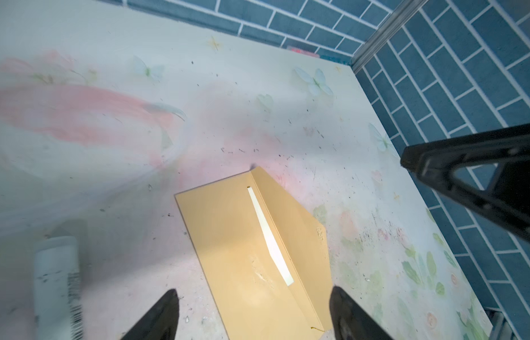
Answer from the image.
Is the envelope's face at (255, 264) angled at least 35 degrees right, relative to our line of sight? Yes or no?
No.
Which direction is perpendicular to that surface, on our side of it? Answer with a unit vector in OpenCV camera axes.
[0.47, -0.44, -0.76]
